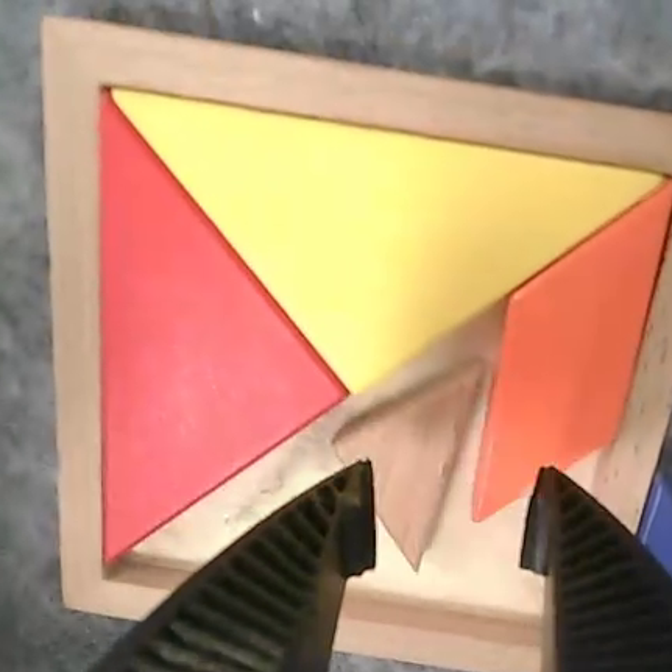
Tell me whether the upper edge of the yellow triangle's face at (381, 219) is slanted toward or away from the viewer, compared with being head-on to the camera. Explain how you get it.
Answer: Normal (right, down, forward): [-0.19, 0.30, -0.94]
Result: Toward.
